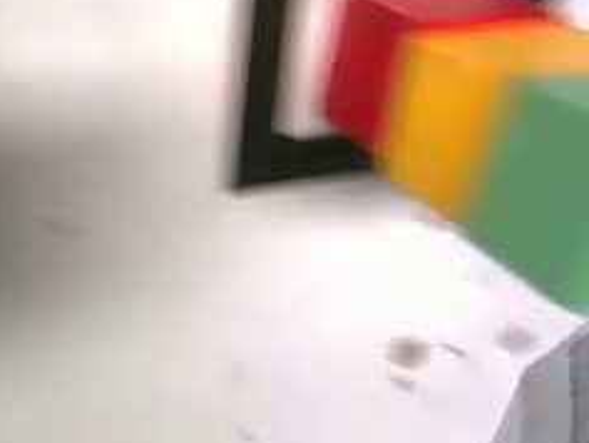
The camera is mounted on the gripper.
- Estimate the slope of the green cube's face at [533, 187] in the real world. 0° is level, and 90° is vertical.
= 87°
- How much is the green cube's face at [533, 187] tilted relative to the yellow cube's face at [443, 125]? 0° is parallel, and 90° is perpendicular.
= 3°
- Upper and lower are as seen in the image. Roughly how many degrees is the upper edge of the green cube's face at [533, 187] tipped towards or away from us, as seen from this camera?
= Towards us by 6°
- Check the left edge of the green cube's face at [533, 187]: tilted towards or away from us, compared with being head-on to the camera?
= Away from us
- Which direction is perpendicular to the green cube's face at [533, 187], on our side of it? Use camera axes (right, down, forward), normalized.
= (-0.86, 0.09, -0.51)
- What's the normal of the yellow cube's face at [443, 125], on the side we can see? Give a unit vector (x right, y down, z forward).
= (-0.85, 0.14, -0.51)
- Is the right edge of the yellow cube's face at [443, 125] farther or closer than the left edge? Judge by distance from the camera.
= Closer
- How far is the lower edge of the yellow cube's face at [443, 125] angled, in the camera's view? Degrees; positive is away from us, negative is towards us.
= 10
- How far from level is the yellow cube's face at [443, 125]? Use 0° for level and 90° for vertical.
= 86°
